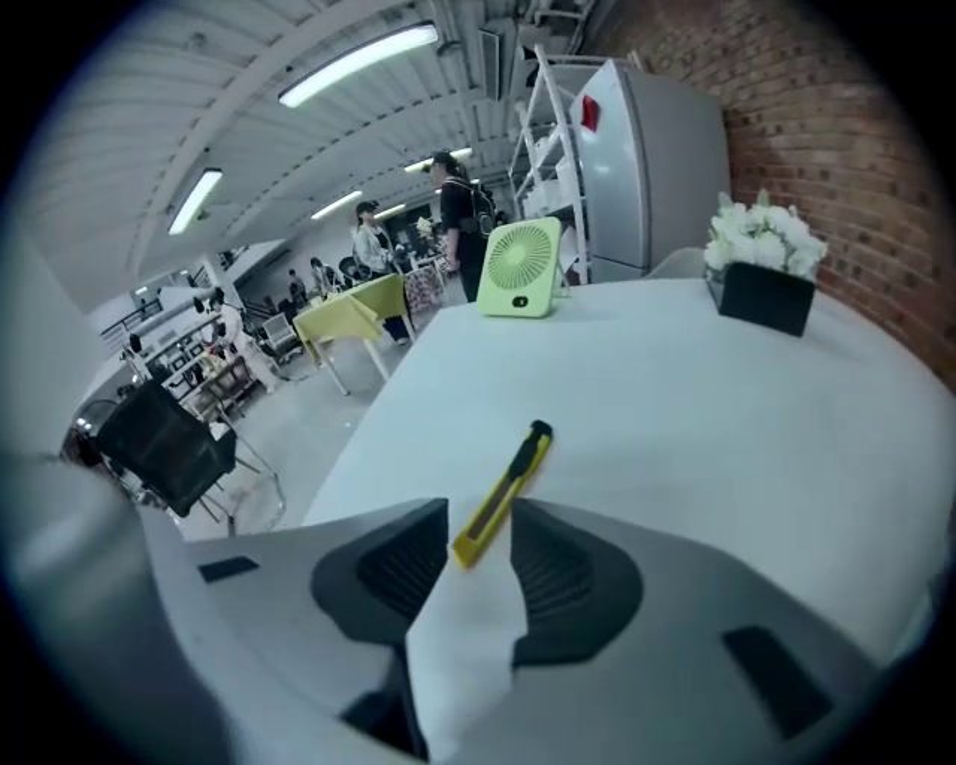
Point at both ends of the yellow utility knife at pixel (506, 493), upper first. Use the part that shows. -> (548, 425) and (456, 562)
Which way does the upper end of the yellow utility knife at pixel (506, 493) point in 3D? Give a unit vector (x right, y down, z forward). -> (0.59, -0.62, 0.52)
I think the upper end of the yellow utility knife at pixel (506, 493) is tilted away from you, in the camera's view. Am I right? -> yes
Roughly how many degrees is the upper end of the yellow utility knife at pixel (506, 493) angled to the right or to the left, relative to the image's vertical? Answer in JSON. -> {"direction": "right", "degrees": 34}
